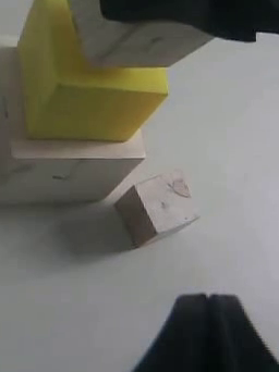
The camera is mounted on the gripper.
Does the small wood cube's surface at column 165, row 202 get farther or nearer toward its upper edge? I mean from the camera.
farther

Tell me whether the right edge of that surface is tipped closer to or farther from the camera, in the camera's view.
farther from the camera

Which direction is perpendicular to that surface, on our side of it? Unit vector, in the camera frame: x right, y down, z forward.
(0.38, -0.38, -0.85)

